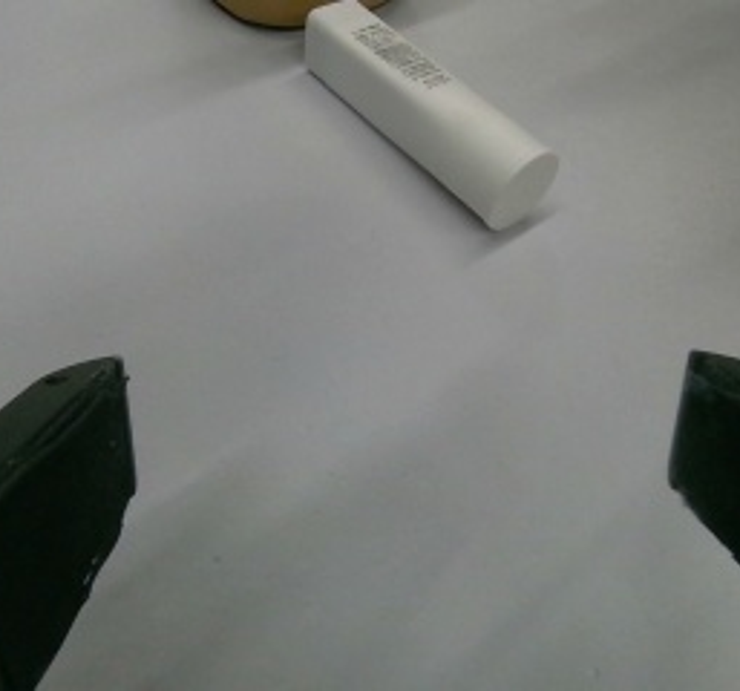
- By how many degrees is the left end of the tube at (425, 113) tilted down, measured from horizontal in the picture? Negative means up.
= -40
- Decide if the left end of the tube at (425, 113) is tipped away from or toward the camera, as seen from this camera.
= away
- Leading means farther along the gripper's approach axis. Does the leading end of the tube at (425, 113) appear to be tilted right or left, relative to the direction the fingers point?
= left
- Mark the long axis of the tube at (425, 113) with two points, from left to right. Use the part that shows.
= (308, 16) and (537, 206)
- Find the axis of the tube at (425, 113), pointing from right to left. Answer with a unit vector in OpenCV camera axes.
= [-0.61, -0.70, 0.38]
